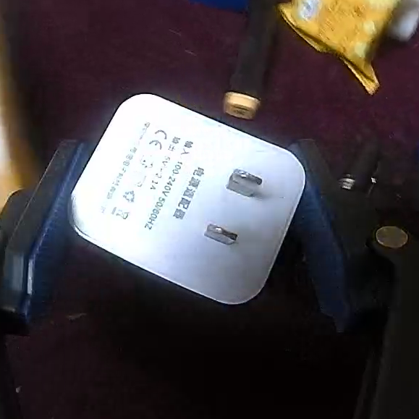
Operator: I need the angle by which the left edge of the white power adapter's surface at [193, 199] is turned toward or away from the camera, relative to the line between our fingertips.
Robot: 1 degree toward
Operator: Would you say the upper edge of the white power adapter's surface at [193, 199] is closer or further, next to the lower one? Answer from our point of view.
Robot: Further
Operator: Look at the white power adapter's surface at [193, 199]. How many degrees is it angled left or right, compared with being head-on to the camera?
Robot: 3 degrees right
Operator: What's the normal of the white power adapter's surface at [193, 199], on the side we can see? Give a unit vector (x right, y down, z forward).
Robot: x=0.09, y=-0.16, z=-0.98
